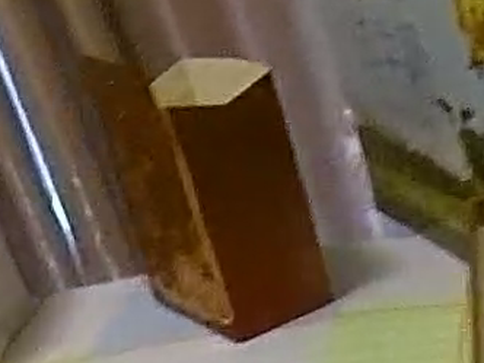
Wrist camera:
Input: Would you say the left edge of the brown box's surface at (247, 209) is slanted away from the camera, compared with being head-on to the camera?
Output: no
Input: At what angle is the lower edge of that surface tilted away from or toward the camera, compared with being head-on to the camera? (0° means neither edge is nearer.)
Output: away by 11 deg
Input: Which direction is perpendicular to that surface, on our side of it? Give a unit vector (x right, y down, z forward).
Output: x=0.53, y=0.14, z=-0.84
